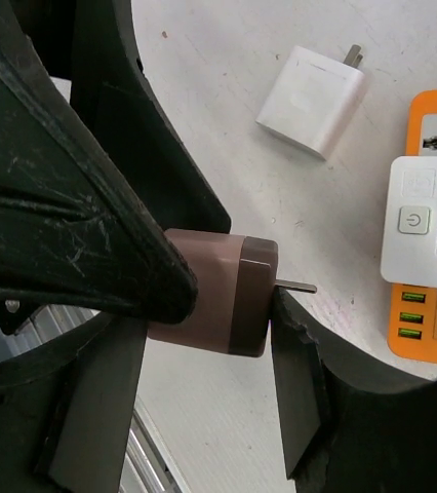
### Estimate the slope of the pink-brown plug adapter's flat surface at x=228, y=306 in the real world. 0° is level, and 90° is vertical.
23 degrees

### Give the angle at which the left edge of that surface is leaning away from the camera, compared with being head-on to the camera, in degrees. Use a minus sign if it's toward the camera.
6

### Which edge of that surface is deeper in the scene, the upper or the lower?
Lower

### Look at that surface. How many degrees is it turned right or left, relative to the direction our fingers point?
7 degrees left

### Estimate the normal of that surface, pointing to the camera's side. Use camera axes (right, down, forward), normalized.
[-0.12, 0.23, -0.97]

